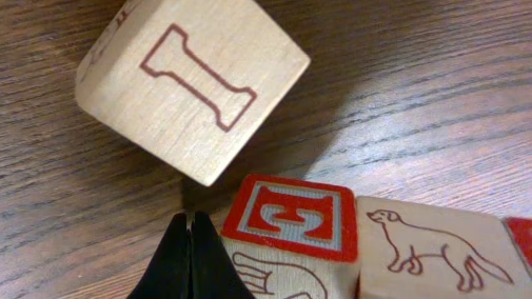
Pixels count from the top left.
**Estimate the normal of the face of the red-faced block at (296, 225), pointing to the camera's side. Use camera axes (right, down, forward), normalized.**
x=0.06, y=-0.81, z=-0.58

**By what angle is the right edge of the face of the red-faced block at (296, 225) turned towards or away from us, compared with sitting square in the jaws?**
4 degrees towards us

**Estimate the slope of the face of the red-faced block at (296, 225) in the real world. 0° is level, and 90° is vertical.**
81 degrees

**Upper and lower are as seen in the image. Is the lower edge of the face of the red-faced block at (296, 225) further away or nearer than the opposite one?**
nearer

